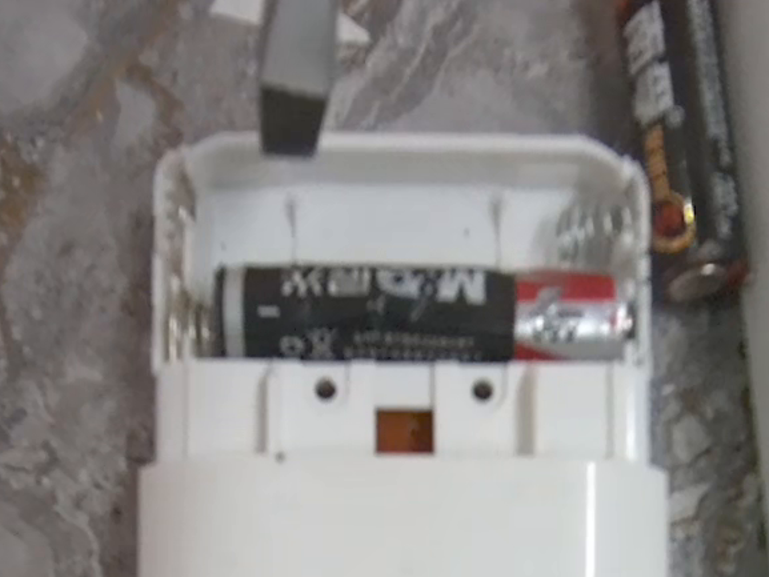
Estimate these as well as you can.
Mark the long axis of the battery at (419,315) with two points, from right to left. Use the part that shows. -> (636,315) and (204,315)
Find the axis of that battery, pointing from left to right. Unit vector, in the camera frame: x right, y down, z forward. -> [1.00, 0.00, 0.02]
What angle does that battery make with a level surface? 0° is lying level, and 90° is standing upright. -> 2°
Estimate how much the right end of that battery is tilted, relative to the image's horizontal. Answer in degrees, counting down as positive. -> 0
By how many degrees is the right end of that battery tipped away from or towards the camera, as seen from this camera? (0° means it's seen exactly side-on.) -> 3° away
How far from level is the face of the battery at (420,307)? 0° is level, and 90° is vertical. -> 3°
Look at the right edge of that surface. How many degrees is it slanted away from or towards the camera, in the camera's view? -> 3° away
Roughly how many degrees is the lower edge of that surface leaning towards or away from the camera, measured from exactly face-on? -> 27° towards
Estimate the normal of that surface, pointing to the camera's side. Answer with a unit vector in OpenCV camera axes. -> [0.02, -0.47, -0.88]
